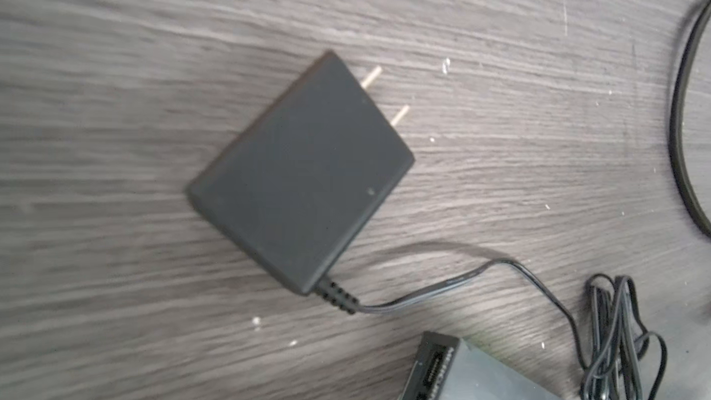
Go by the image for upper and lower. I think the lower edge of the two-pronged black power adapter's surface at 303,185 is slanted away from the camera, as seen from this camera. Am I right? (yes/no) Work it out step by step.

Normal (right, down, forward): x=0.38, y=-0.16, z=-0.91
Result: No

